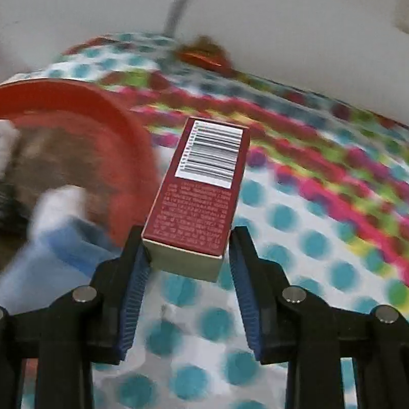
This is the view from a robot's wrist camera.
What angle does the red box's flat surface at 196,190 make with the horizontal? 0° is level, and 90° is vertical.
9 degrees
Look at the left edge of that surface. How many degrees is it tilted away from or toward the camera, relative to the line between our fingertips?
0 degrees
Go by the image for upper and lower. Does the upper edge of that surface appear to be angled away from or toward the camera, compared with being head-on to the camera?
away
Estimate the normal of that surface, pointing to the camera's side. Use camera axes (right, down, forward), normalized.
[0.06, -0.45, -0.89]
